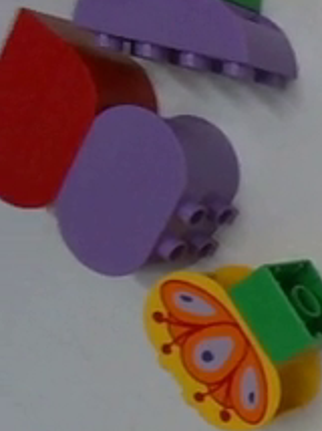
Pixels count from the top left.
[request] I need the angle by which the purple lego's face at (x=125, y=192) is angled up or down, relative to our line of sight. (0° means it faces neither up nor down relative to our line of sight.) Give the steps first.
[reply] Normal (right, down, forward): [-0.59, 0.05, -0.81]
Result: Down by 3 deg
